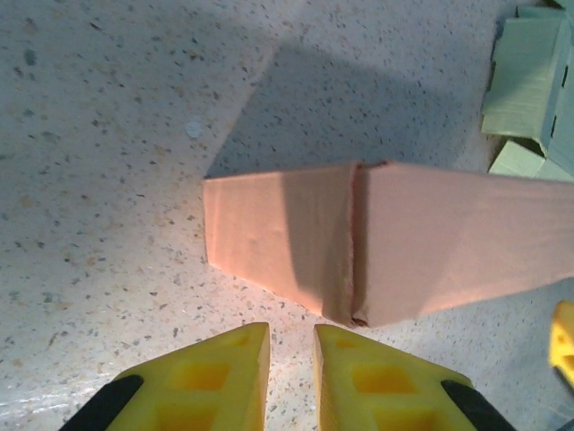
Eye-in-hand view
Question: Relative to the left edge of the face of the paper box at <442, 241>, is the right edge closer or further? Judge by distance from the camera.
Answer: Further

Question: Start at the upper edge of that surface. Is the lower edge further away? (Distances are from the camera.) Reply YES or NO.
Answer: YES

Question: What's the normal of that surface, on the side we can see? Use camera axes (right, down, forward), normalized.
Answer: x=0.54, y=0.07, z=-0.84

